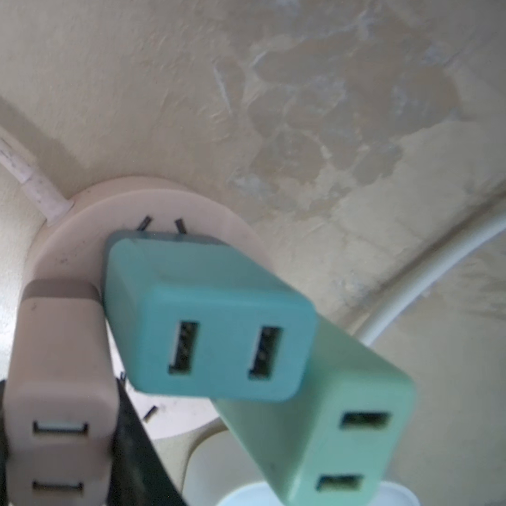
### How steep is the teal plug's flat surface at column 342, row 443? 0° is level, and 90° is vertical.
4°

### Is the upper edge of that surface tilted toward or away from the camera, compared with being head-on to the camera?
toward

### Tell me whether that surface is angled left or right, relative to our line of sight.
right

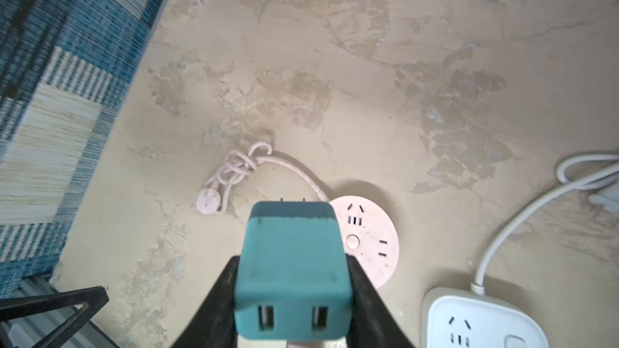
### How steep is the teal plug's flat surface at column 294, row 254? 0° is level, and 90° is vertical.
53°

